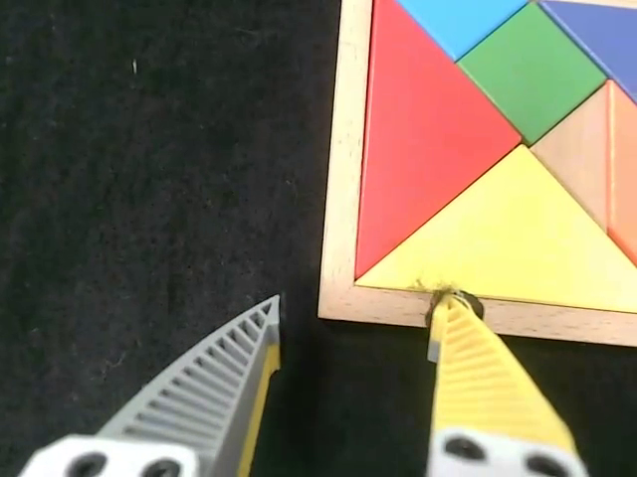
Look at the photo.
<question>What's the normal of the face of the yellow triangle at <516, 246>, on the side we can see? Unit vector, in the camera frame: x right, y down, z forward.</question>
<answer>[0.02, -0.10, -1.00]</answer>
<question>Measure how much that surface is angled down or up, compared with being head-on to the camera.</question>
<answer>5° up</answer>
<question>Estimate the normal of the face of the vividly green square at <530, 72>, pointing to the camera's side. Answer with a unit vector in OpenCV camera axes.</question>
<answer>[-0.01, -0.10, -0.99]</answer>
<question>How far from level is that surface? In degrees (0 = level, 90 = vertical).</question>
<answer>1°</answer>
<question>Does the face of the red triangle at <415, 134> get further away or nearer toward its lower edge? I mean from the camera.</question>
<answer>nearer</answer>
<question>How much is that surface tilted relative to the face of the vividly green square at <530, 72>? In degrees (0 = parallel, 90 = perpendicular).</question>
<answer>2°</answer>
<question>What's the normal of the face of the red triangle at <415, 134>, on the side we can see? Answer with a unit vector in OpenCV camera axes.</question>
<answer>[0.03, -0.11, -0.99]</answer>
